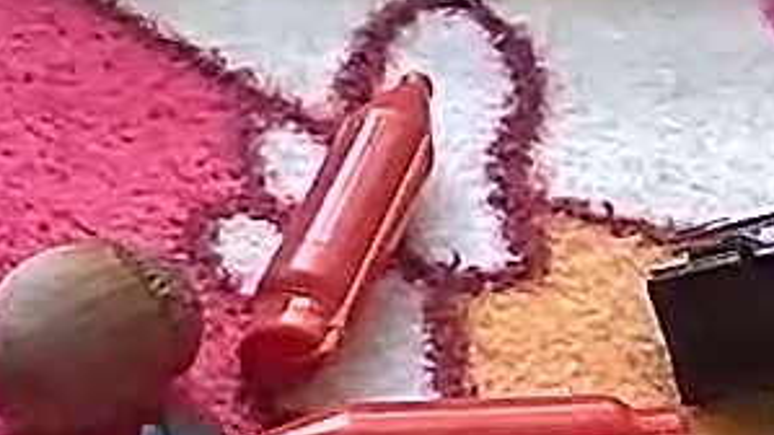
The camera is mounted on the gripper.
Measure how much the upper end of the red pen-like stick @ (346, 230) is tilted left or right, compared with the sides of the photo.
right by 27°
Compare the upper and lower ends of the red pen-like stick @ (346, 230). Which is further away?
upper
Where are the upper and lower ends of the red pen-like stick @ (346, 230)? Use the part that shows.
(423, 76) and (266, 382)
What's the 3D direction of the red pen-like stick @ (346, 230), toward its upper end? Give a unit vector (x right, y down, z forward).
x=0.32, y=-0.65, z=0.69
